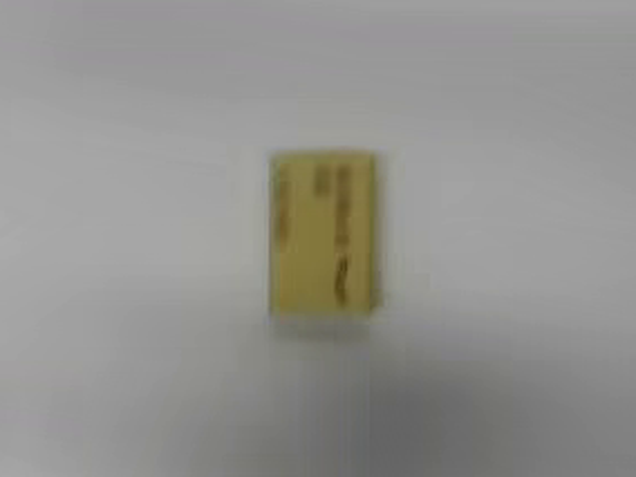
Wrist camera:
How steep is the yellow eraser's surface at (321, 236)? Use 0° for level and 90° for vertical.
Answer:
1°
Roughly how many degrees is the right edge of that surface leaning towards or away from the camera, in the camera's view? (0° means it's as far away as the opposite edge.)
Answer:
0°
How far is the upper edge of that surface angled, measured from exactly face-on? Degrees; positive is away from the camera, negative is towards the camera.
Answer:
5
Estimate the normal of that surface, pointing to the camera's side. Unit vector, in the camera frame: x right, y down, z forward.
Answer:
x=-0.01, y=-0.09, z=-1.00
